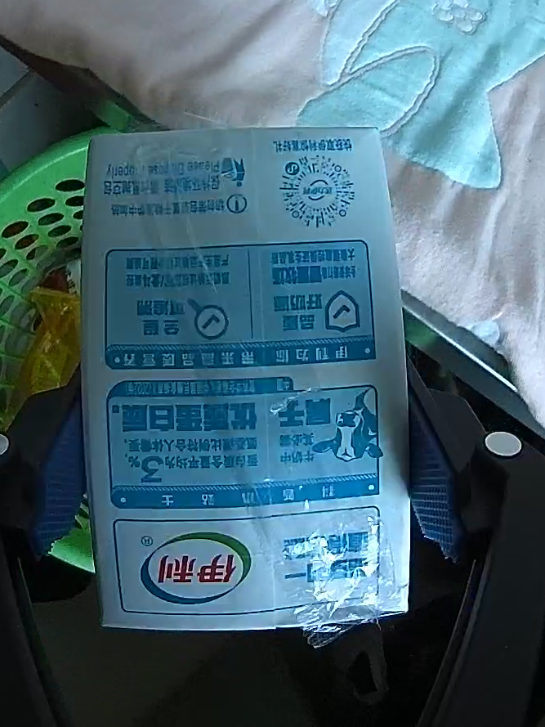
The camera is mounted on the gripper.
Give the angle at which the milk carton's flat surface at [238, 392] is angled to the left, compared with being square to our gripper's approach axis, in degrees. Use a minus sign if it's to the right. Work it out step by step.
Normal (right, down, forward): (0.08, -0.01, -1.00)
Fingers: (-0.06, -0.52, 0.85)
Result: -1
